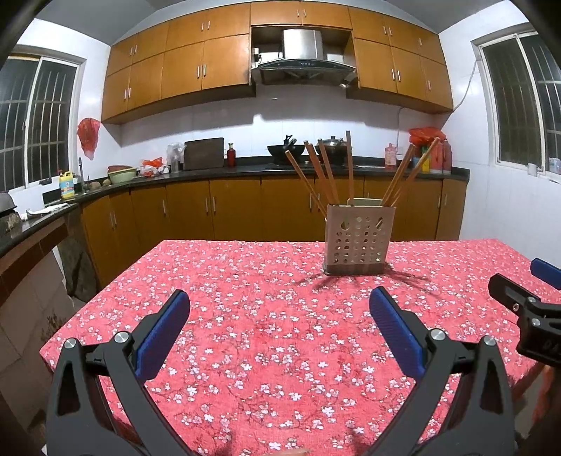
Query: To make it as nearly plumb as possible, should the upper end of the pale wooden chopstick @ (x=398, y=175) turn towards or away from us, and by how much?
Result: turn it 1° towards us
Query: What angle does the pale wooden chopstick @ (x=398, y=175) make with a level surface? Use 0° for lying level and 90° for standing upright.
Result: 66°
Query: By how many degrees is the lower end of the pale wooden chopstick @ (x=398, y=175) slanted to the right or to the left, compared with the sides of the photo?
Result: 27° left
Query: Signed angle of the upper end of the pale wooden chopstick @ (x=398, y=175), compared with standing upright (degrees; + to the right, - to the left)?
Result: 24
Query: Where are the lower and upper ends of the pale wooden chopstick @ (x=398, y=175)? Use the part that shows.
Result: (x=382, y=205) and (x=413, y=144)
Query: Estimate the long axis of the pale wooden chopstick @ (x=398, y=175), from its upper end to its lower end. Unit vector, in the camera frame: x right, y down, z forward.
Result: [-0.34, 0.81, 0.49]
